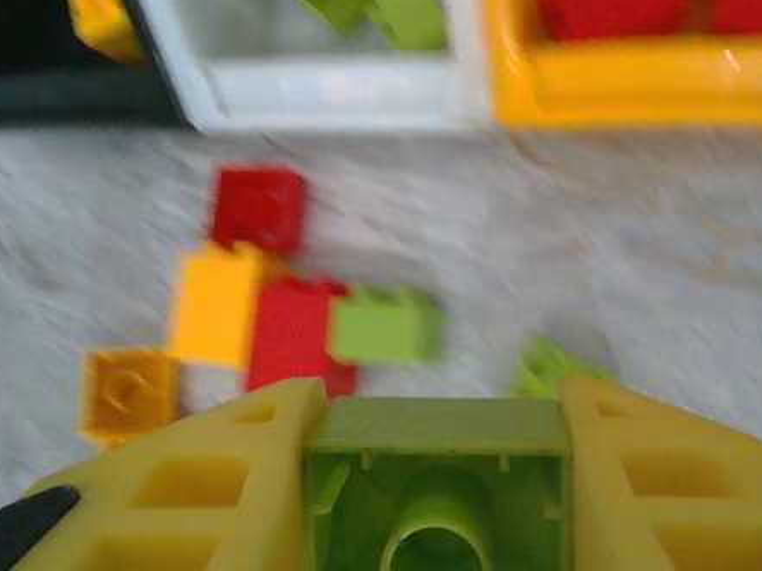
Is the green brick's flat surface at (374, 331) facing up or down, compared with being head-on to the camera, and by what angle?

0 degrees.

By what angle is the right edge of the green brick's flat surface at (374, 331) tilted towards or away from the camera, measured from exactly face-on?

21 degrees towards.

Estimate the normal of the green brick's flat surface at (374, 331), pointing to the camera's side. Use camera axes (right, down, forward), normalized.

x=-0.36, y=-0.07, z=-0.93

